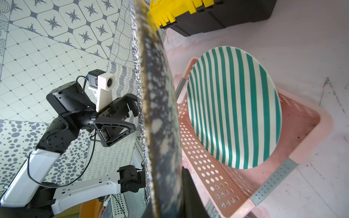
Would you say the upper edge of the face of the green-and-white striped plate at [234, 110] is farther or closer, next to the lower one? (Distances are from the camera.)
Closer.
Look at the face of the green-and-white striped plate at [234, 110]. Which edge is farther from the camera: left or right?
The left edge.
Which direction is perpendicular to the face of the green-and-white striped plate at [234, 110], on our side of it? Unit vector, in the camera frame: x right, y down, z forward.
x=-0.90, y=0.20, z=-0.40
